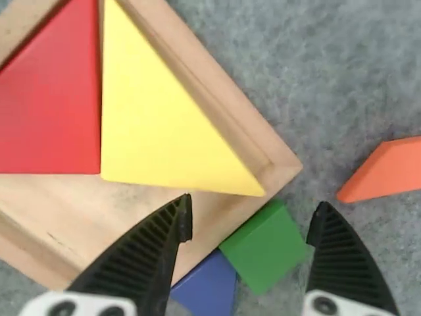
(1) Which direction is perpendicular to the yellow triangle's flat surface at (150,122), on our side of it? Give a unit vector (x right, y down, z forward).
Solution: [0.13, 0.30, -0.95]
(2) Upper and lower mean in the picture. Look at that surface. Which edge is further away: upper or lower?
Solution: lower
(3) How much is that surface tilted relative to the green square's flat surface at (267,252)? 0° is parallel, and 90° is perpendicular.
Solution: 5 degrees
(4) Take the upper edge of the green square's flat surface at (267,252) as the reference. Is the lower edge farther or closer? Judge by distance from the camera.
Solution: farther
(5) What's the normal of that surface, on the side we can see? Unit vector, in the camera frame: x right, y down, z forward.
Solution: [0.21, 0.26, -0.94]
